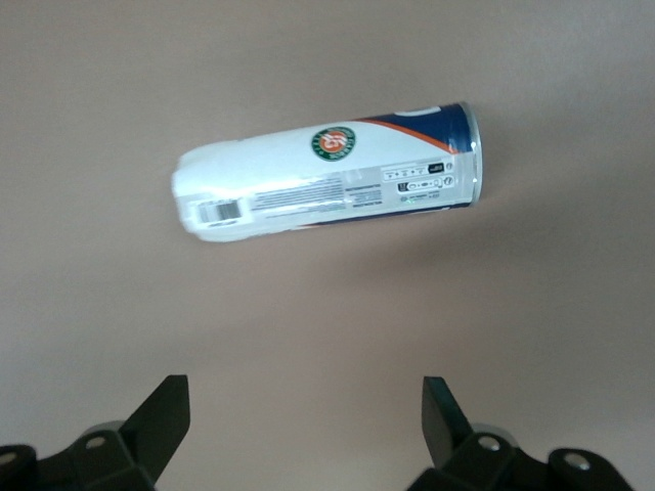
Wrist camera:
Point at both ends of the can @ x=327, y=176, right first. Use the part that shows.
x=481, y=148 and x=176, y=205
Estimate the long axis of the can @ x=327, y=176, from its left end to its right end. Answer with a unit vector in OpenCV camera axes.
x=0.98, y=-0.16, z=-0.11
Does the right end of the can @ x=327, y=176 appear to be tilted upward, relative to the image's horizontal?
yes
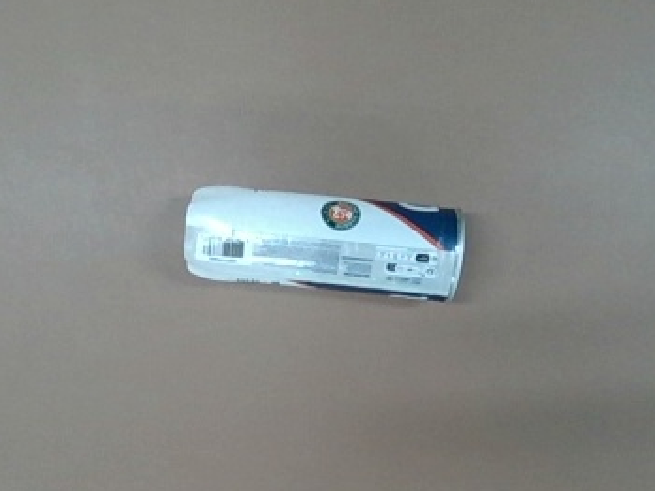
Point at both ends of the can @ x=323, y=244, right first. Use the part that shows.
x=463, y=259 and x=185, y=228
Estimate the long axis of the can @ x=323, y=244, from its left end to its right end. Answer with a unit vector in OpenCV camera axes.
x=0.99, y=0.11, z=0.00
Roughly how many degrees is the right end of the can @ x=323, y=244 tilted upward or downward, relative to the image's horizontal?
down by 6°
